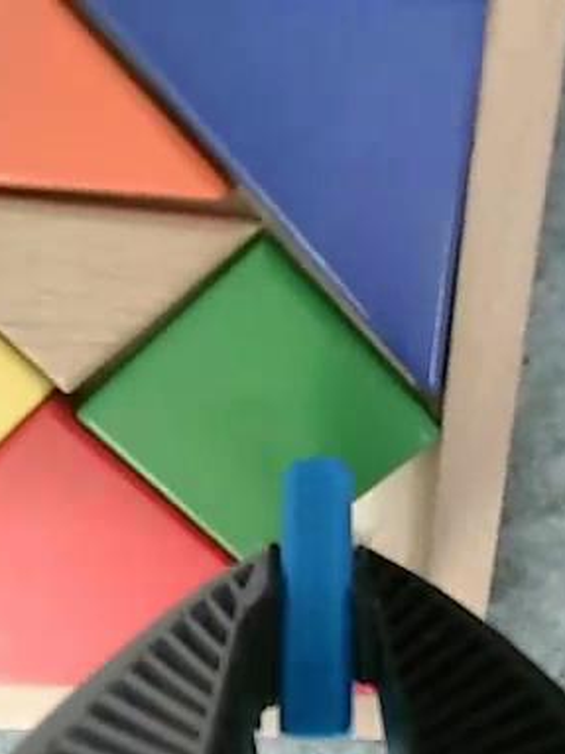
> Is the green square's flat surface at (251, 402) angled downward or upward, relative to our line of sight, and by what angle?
19 degrees down
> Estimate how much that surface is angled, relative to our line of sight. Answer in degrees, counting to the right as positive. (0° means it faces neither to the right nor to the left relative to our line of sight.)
-5
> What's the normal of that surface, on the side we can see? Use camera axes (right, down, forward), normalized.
(-0.04, 0.30, -0.95)
